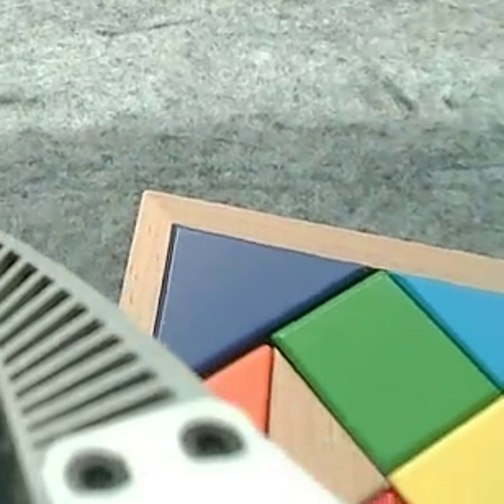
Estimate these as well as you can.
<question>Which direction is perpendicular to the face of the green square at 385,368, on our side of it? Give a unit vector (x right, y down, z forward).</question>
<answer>(0.19, -0.48, -0.86)</answer>
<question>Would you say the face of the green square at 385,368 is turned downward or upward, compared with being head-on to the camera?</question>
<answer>up</answer>
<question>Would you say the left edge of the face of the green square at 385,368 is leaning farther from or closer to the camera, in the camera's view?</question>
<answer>closer</answer>
